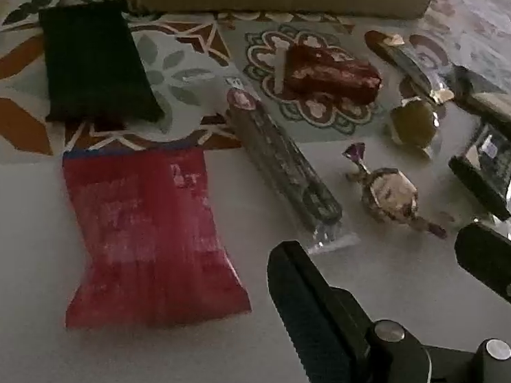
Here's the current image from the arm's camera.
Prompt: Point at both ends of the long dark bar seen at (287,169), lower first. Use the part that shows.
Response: (343,250) and (227,90)

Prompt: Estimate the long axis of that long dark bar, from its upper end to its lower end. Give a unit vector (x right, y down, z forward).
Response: (0.51, 0.76, -0.40)

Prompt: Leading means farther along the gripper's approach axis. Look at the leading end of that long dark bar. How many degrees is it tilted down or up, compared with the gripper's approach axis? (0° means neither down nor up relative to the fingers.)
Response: Up by 32 deg

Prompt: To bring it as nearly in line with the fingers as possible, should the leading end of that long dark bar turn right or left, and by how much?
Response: Turn it right by 24 deg

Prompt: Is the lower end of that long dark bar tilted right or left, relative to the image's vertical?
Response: Right

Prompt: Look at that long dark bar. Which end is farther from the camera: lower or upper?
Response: The upper end

